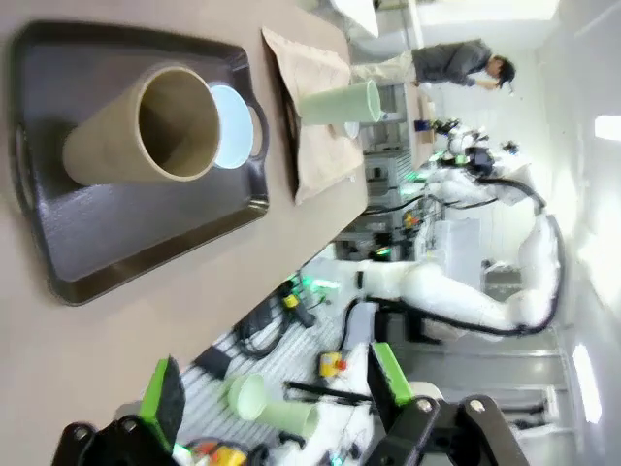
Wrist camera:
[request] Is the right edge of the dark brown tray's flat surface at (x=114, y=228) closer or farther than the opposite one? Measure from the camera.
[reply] farther
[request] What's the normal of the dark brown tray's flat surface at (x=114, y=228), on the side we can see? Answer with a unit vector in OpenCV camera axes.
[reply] x=0.89, y=0.01, z=-0.45
